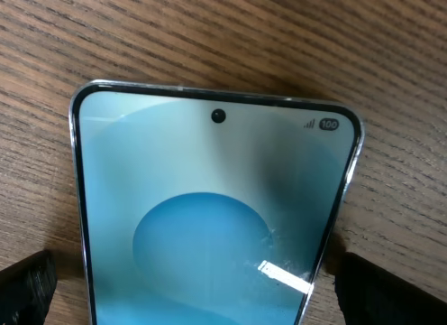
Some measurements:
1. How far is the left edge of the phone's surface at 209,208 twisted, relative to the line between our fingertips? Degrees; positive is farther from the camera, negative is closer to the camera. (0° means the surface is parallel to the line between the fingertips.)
-1
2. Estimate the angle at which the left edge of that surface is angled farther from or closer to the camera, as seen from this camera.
closer to the camera by 3°
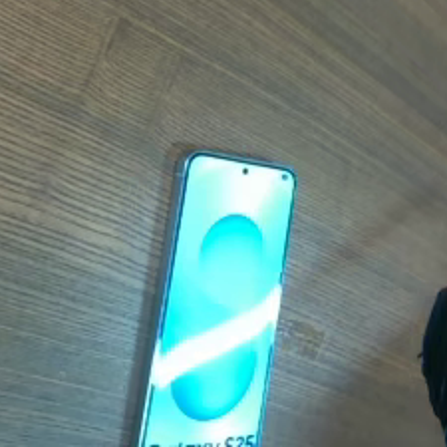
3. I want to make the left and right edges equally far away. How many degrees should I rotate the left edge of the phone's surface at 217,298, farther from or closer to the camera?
turn it farther from the camera by 40°
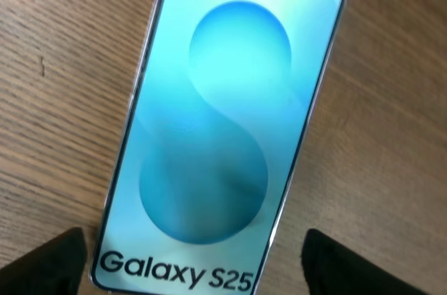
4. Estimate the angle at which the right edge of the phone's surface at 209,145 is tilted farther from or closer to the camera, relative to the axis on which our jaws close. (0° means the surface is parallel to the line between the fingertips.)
farther from the camera by 12°
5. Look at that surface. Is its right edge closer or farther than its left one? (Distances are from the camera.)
farther
